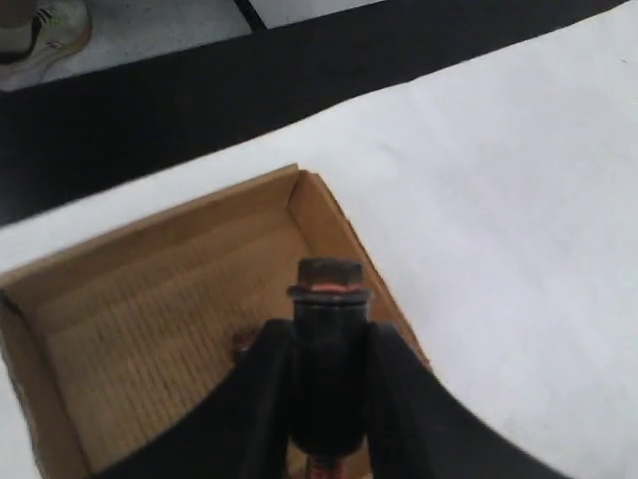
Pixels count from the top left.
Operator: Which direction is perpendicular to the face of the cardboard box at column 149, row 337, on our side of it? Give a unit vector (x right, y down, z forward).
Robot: [0.33, -0.35, -0.88]
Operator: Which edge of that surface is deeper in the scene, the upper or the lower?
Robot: Upper.
